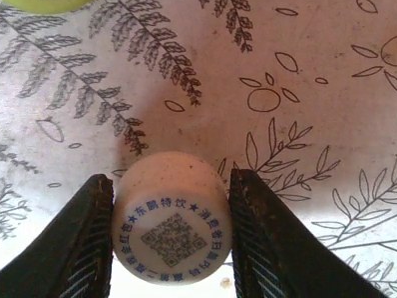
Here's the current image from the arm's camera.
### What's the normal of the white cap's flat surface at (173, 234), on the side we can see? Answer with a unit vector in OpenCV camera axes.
[0.08, 0.50, -0.86]

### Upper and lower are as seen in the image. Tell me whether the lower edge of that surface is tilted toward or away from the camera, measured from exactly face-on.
Away from the camera

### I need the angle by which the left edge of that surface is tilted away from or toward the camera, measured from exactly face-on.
1° toward the camera

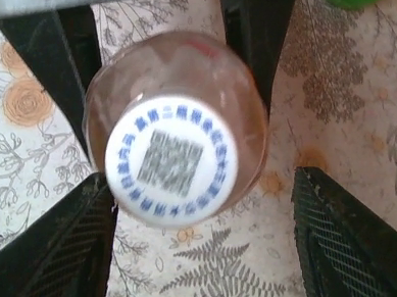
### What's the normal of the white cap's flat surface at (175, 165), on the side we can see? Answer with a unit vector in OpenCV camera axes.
[0.03, 0.26, -0.97]

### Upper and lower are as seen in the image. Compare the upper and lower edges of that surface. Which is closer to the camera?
The upper edge

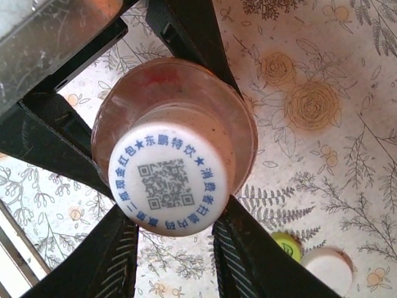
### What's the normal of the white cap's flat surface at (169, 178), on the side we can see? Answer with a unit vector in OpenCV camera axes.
[-0.09, 0.36, -0.93]

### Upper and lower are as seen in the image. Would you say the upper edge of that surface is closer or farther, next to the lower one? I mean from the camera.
Closer

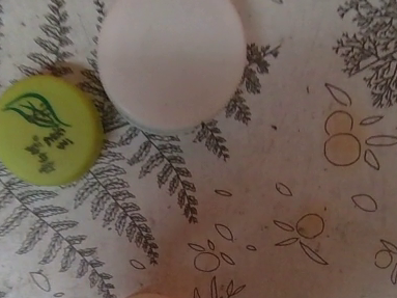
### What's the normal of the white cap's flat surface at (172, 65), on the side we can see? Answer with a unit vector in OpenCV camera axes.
[0.07, -0.05, -1.00]

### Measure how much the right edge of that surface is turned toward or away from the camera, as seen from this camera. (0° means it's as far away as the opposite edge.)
0°

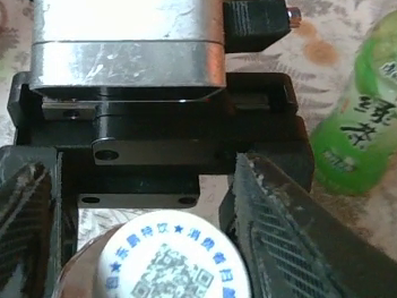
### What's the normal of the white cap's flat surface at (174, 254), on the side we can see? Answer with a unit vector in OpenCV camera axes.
[0.11, -0.45, -0.89]

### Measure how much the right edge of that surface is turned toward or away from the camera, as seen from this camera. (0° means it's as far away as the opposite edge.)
4° away from the camera

